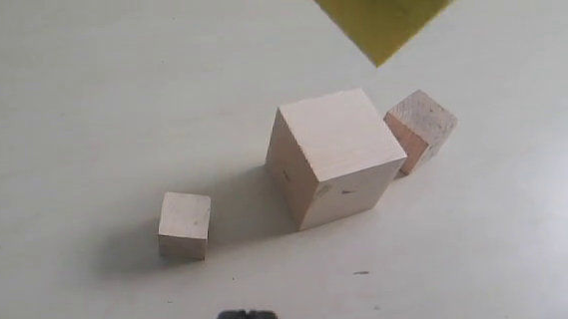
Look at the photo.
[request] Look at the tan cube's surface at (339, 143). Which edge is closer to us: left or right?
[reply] Left
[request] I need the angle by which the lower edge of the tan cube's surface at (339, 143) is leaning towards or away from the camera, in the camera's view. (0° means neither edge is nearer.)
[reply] 41 deg towards
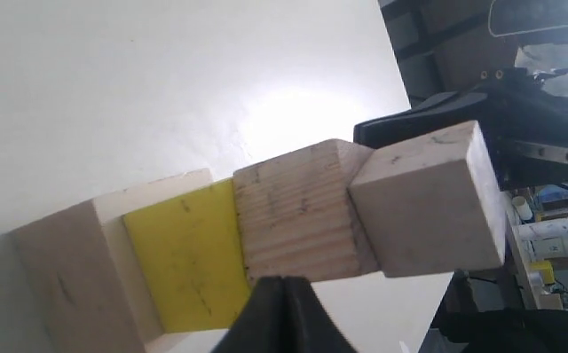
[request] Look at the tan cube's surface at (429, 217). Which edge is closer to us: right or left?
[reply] Right
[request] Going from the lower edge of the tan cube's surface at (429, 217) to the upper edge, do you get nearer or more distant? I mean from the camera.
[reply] Nearer
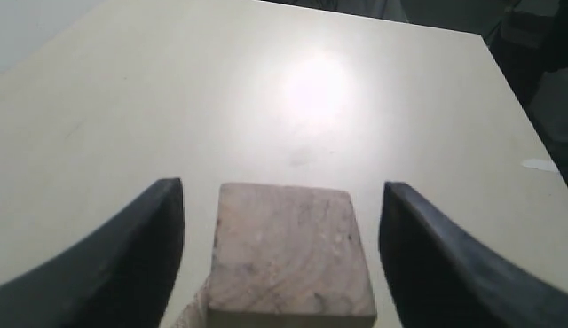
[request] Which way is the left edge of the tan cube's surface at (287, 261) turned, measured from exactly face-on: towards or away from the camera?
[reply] Towards
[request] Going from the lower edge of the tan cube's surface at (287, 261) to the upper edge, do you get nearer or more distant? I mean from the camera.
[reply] More distant
